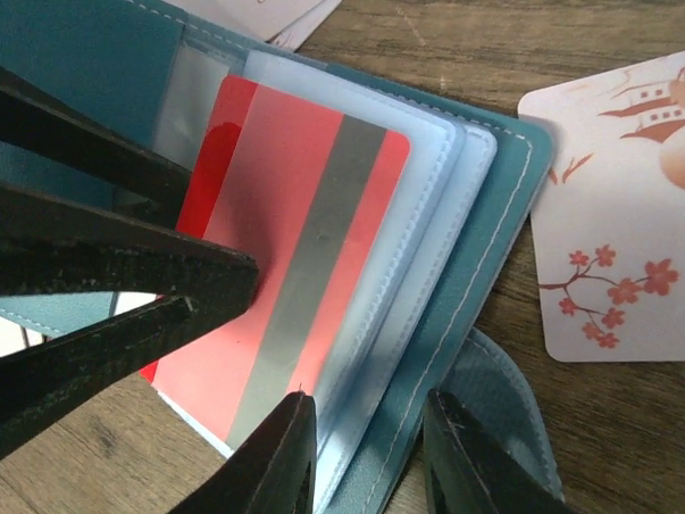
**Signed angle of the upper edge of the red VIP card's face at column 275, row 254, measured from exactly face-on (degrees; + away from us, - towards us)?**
1

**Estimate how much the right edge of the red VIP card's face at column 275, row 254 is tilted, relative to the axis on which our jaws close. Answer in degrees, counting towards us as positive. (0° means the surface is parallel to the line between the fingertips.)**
26

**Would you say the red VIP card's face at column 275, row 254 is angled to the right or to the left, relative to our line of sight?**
left

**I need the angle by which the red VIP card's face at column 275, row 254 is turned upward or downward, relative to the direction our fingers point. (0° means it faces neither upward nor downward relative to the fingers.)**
25 deg up

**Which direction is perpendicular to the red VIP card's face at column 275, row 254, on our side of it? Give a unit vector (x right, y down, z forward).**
x=-0.48, y=0.00, z=-0.88

